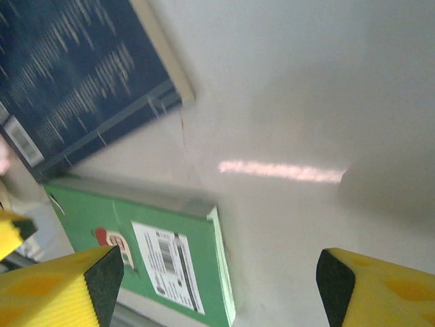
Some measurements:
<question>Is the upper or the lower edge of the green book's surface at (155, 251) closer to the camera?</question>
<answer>Upper</answer>
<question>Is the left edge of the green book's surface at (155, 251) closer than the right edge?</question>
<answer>No</answer>
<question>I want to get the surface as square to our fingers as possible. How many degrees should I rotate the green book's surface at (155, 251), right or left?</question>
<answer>Turn it 27° right</answer>
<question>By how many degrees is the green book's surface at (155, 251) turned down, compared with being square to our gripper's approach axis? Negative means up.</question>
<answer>1</answer>
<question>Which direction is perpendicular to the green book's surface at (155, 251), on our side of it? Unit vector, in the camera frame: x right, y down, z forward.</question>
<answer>(-0.46, 0.42, -0.78)</answer>
